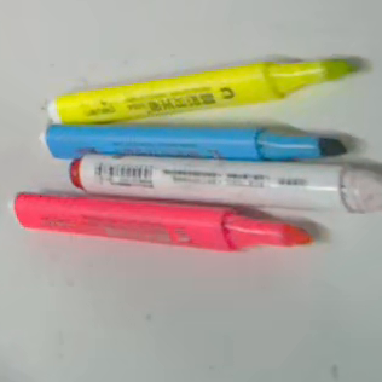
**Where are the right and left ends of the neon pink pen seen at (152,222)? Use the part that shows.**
(312,237) and (15,210)

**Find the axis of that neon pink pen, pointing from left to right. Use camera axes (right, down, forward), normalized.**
[0.88, -0.01, -0.48]

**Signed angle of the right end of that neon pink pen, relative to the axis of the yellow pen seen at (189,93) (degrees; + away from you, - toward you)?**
-4

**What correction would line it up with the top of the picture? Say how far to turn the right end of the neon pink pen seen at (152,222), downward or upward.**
turn it 5 degrees up

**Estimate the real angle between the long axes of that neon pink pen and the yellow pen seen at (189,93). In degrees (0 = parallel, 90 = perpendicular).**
8 degrees

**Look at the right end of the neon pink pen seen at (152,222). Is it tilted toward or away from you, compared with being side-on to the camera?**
toward

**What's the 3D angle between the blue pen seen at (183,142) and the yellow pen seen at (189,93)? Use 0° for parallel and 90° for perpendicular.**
9 degrees

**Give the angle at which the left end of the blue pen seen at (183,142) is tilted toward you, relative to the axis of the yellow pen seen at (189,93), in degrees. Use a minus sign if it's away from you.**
-5

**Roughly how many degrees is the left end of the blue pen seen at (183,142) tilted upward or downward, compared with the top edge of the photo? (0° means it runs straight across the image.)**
2 degrees up

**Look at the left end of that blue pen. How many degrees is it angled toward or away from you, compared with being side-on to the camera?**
30 degrees away

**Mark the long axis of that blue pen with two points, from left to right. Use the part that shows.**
(45,138) and (344,147)

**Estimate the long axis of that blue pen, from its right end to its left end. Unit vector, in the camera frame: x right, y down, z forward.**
[-0.88, -0.01, 0.48]

